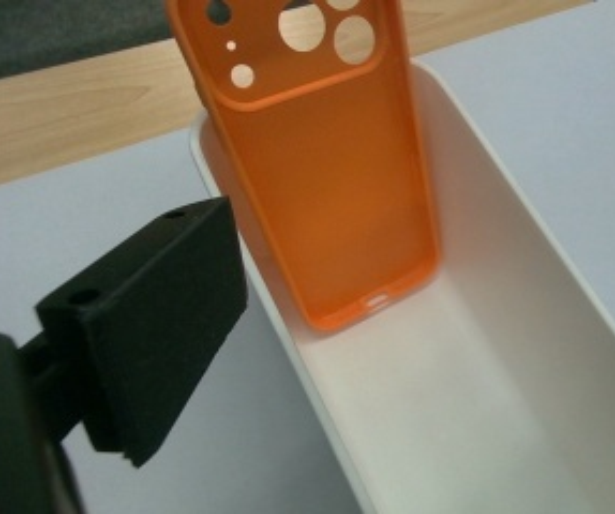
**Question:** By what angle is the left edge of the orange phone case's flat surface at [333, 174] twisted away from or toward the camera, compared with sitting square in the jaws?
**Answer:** Toward the camera by 28 deg

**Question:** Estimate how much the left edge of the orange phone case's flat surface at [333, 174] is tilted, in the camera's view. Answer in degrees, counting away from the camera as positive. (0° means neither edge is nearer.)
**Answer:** -19

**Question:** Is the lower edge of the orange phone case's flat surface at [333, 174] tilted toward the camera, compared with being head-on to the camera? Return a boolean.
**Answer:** False

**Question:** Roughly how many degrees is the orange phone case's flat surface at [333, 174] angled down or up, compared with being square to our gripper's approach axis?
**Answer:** Down by 17 deg

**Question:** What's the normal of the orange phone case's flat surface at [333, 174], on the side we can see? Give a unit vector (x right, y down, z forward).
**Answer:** x=0.27, y=0.50, z=-0.82

